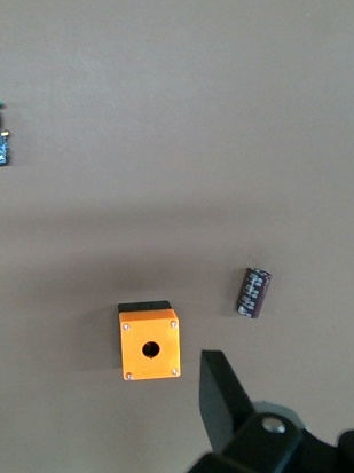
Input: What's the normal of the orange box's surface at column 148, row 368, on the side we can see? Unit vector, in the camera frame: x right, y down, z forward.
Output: x=0.17, y=0.22, z=-0.96
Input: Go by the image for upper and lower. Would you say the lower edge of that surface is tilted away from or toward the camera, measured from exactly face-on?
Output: Away.
